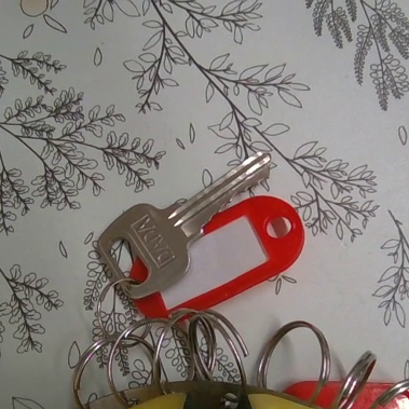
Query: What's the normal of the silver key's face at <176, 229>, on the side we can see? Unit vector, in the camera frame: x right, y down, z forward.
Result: x=-0.08, y=-0.28, z=-0.96
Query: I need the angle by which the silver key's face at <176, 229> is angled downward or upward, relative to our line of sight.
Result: upward by 13°
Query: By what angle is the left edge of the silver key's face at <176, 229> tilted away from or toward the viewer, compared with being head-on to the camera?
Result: away from the viewer by 9°
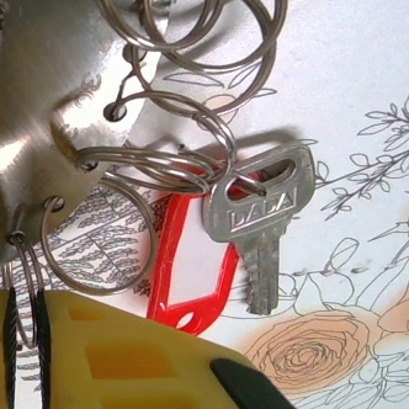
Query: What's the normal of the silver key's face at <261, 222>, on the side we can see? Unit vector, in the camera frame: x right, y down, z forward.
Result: x=0.36, y=0.60, z=-0.71
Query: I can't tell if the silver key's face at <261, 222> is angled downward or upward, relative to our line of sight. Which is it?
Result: downward
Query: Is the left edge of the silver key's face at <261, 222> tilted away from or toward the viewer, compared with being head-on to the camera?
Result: toward the viewer
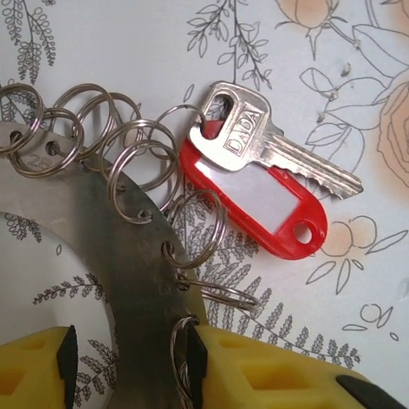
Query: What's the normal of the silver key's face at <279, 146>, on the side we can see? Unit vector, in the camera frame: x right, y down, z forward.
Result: x=0.21, y=-0.04, z=-0.98
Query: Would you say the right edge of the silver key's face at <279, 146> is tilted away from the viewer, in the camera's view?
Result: yep
